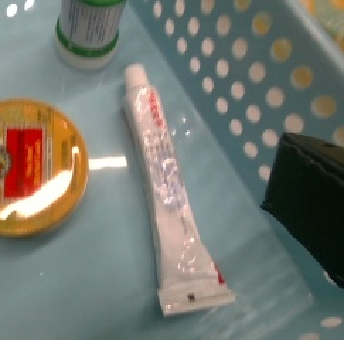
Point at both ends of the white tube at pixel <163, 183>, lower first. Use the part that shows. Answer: <193, 312> and <134, 63>
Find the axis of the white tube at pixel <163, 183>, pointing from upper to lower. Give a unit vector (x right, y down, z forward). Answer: [0.23, 0.95, -0.19]
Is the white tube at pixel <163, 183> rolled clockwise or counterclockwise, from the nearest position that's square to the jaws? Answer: counterclockwise
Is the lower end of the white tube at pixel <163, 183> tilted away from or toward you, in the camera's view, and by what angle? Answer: toward me by 10°
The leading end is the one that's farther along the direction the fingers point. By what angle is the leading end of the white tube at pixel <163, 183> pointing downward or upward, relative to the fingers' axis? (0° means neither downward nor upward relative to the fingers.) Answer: upward by 58°
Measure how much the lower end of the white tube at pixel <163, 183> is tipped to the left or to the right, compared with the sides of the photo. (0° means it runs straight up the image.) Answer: to the right by 13°
